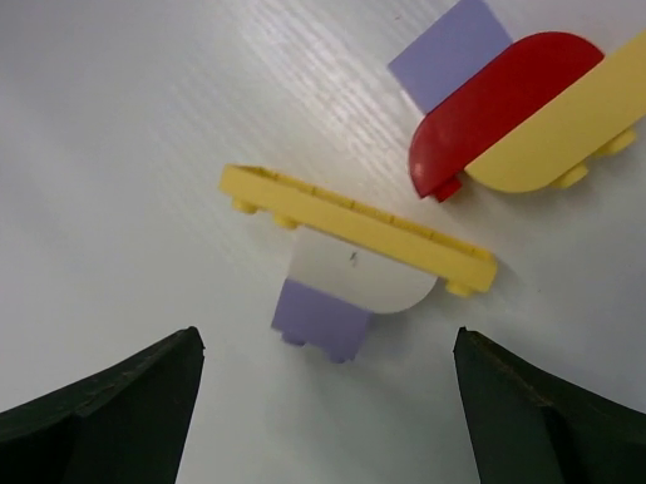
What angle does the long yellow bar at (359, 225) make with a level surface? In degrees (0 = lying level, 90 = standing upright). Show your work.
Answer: Ends: left (221, 175); right (494, 275)
Axis, right to left (right, down, forward): (-0.92, -0.34, 0.21)
Up: (-0.27, 0.12, -0.96)
Result: 0°
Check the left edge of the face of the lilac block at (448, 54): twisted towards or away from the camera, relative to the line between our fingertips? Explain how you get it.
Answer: Normal (right, down, forward): (-0.30, 0.10, -0.95)
Line between the fingertips: (1.00, -0.01, -0.05)
Result: away
